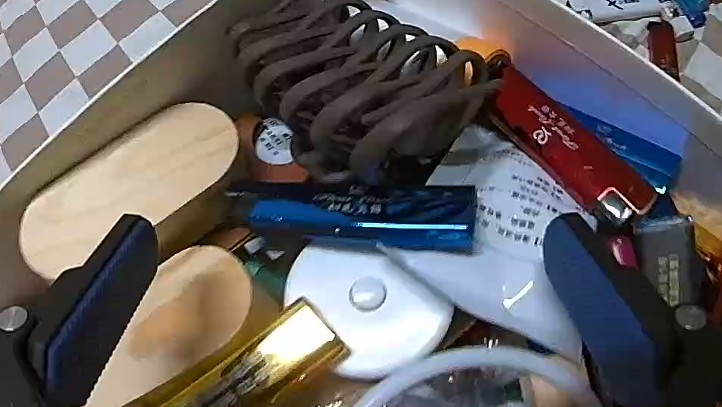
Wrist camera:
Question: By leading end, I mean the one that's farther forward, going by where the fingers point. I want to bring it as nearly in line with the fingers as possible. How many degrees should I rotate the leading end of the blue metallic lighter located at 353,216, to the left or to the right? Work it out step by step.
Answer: Ends: left 229,205; right 477,221
Axis, right to left (right, down, forward): x=-0.93, y=-0.05, z=0.36
Fingers: x=-0.04, y=-0.49, z=0.87
Result: Turn it 68° right

